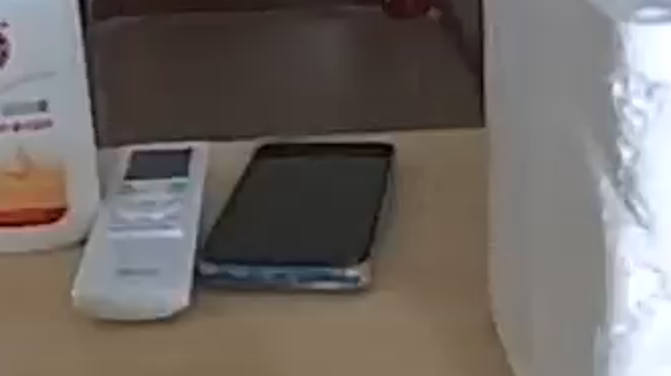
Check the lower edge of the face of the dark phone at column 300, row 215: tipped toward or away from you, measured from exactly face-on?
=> Toward me
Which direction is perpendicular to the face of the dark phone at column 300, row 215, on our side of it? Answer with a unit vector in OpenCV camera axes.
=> x=-0.03, y=-0.93, z=-0.36
